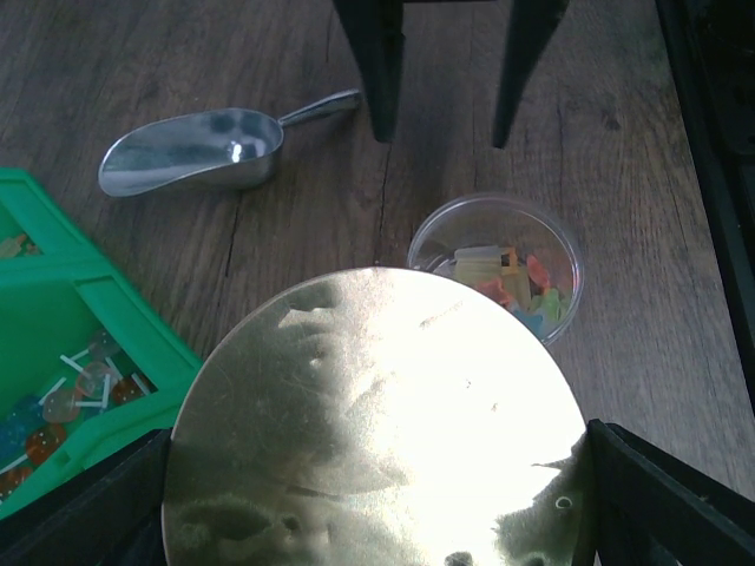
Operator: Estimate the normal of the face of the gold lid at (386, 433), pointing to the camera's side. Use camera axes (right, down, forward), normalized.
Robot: [0.02, -0.27, -0.96]
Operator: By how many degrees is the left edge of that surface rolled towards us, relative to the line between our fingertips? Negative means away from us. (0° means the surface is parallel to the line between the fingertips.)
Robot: 2
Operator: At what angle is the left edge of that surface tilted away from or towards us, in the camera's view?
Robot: Towards us by 2 deg.
